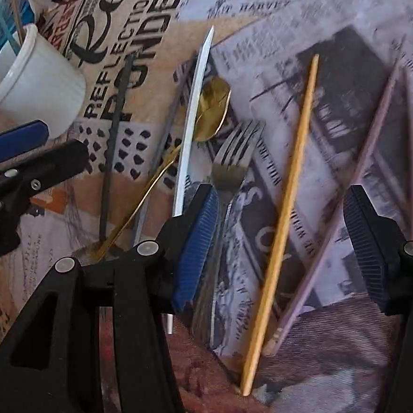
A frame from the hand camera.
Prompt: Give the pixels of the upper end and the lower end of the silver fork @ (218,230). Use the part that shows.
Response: (242,116) and (199,343)

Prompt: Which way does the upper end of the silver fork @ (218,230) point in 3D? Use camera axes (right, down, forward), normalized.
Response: x=0.21, y=-0.98, z=0.06

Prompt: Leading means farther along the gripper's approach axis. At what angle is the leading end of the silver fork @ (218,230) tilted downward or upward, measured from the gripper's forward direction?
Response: 52 degrees upward.

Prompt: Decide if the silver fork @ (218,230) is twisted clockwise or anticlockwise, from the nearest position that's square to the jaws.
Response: Clockwise.

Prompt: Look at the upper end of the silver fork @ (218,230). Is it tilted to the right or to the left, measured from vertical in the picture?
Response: To the right.

